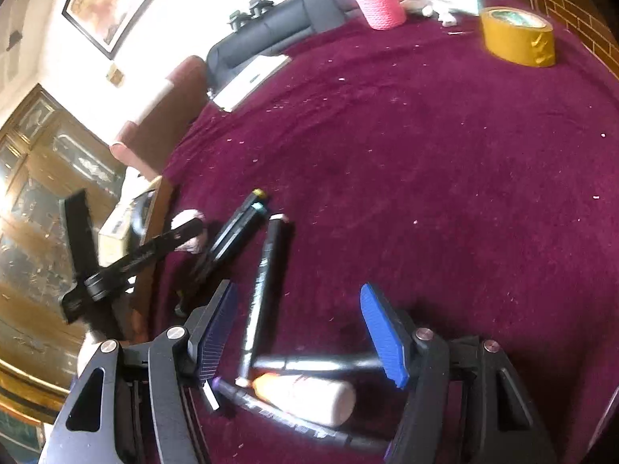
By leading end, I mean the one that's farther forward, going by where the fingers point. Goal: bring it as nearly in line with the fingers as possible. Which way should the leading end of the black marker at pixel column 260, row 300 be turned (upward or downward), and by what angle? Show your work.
Ends: upper column 281, row 213; lower column 240, row 386
Axis, lower to upper (right, down, forward): x=0.16, y=-0.89, z=0.43
Fingers: x=-0.05, y=-0.30, z=0.95
Result: Turn it down by 47 degrees.

